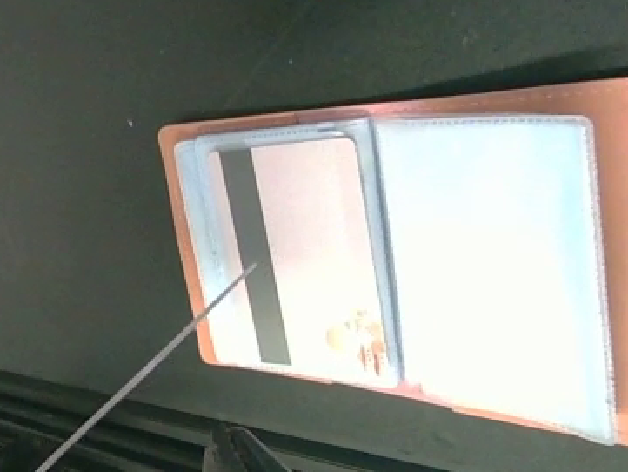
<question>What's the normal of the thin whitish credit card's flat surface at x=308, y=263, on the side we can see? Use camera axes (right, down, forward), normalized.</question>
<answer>[-0.37, 0.35, -0.86]</answer>
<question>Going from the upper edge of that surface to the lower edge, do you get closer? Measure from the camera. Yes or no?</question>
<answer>No.</answer>
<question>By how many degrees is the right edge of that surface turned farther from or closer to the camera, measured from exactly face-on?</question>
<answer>Closer by 24 deg.</answer>
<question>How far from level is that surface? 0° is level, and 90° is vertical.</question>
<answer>4 deg.</answer>
